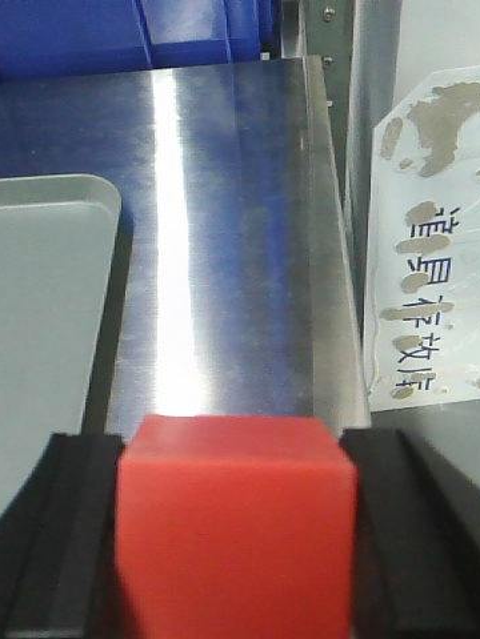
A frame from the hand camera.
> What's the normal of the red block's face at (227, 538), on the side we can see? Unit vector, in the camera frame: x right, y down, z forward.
[0.08, 0.08, -0.99]
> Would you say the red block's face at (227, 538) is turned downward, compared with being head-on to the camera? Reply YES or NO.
YES
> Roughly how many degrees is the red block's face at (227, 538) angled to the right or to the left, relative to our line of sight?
4° to the right
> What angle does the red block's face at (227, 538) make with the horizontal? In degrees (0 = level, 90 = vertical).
45°
